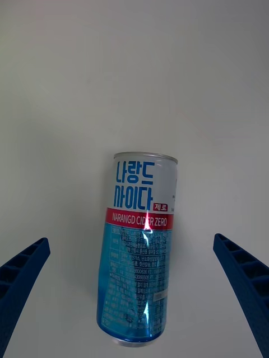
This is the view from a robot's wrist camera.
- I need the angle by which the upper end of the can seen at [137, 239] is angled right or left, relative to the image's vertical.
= 4° right
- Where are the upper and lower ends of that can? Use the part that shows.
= [143, 152] and [131, 345]
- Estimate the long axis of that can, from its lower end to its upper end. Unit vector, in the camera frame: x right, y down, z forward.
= x=0.06, y=-0.99, z=0.08
